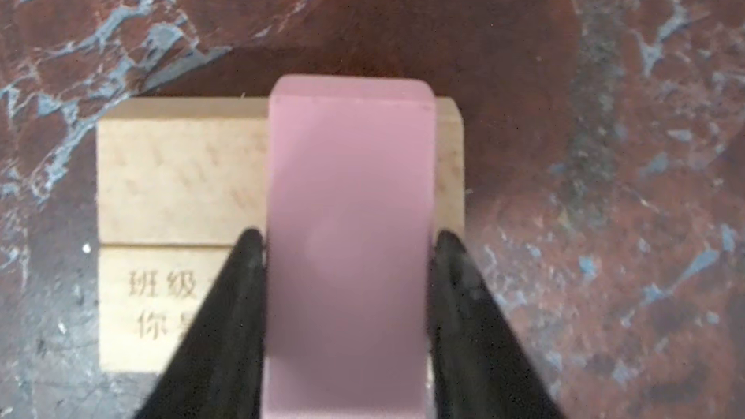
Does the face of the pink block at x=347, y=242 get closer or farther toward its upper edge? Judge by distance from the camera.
closer

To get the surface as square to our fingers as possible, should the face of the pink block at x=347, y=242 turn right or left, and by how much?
turn it right by 1 degree

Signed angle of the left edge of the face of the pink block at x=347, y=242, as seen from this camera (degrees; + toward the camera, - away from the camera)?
0

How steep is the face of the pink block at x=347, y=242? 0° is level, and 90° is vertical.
2 degrees

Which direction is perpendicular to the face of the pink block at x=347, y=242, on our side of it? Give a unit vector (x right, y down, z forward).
x=0.04, y=0.43, z=-0.90

